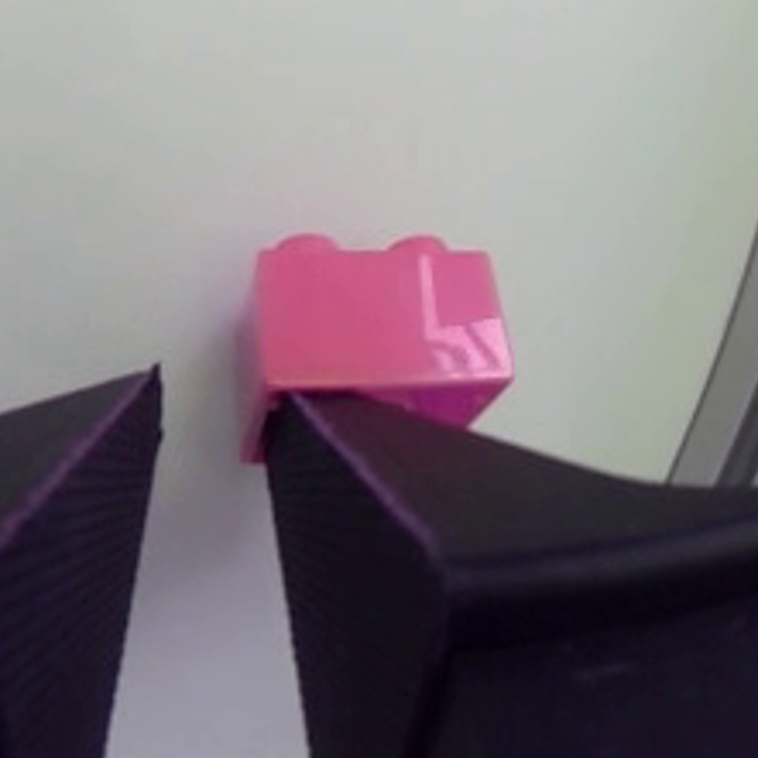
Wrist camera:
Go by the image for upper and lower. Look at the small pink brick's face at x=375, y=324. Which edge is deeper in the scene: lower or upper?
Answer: upper
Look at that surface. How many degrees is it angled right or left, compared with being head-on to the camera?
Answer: right by 16 degrees
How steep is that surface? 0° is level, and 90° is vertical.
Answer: 39 degrees
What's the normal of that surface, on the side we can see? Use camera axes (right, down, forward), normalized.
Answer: (0.27, -0.22, -0.94)
